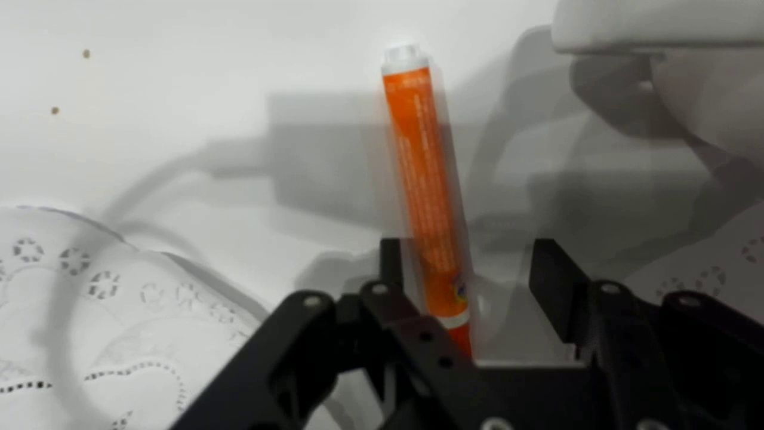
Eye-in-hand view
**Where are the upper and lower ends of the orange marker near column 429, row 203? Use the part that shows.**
column 400, row 46 and column 458, row 358

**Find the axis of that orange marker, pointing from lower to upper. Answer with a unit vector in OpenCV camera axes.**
x=-0.21, y=-0.92, z=-0.34

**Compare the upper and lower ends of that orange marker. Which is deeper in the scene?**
The lower end

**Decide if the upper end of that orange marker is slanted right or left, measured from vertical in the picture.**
Left

